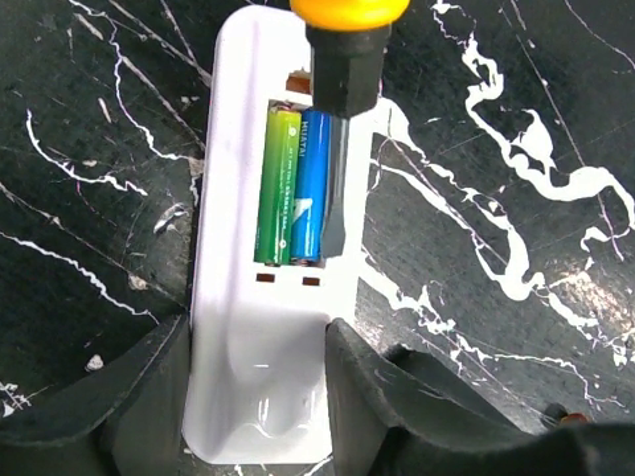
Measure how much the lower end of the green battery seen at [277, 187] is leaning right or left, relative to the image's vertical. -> Left by 5°
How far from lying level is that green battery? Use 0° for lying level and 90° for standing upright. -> 1°
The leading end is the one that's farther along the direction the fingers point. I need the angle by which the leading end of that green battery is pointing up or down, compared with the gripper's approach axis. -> Up by 42°
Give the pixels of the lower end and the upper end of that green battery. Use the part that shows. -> [270, 264] and [284, 108]
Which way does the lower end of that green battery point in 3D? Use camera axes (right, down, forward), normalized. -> [-0.09, 1.00, -0.03]
